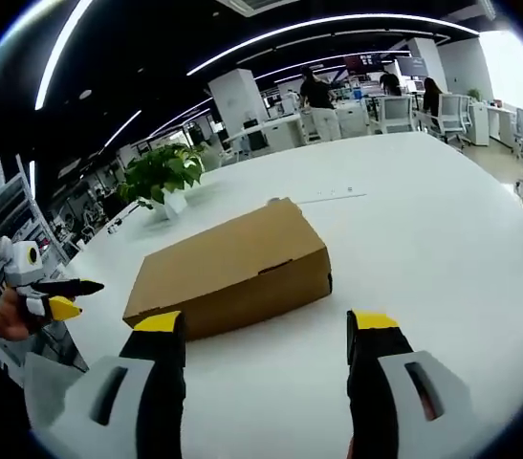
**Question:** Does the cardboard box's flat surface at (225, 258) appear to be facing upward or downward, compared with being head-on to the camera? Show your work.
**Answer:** Normal (right, down, forward): (-0.34, -0.78, -0.52)
Result: Up

